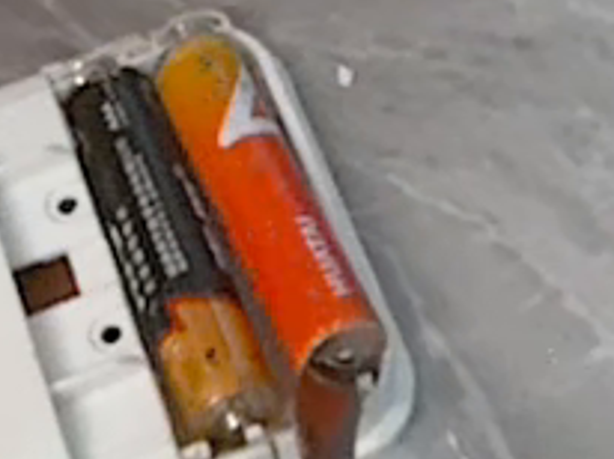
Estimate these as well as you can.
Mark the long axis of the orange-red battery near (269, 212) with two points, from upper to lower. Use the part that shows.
(184, 44) and (353, 381)
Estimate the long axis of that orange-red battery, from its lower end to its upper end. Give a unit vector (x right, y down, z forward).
[-0.42, -0.77, 0.48]
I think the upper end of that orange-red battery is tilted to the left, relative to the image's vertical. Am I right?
yes
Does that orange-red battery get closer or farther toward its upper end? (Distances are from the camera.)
farther
